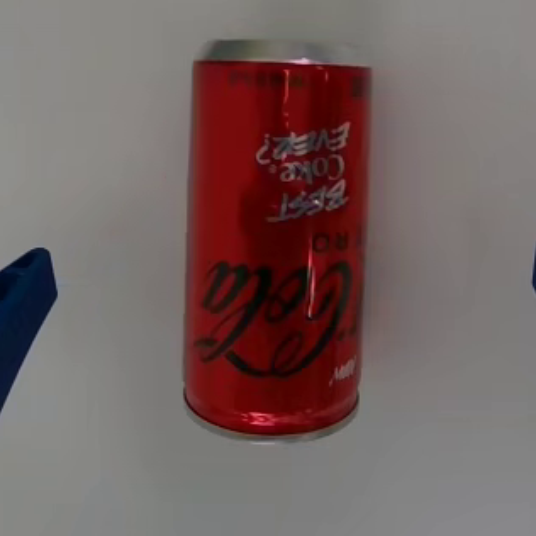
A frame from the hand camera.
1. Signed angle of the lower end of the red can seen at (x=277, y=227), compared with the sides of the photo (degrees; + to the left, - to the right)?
2
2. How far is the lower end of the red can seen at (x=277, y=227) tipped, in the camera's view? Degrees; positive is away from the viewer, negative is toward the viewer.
14
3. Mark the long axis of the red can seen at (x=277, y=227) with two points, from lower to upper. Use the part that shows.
(x=269, y=435) and (x=284, y=42)
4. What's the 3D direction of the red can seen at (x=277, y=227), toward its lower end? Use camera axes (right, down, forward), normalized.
[-0.03, 0.96, 0.28]
